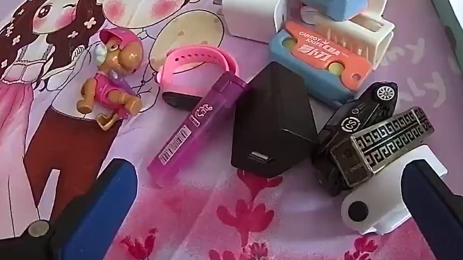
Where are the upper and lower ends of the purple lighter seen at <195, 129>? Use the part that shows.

<238, 75> and <154, 182>

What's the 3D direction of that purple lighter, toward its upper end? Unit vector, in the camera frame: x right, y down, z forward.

(0.62, -0.78, -0.07)

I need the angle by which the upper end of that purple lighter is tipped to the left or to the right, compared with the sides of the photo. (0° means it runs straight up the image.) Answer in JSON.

{"direction": "right", "degrees": 38}

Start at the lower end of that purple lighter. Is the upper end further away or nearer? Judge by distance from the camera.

Nearer

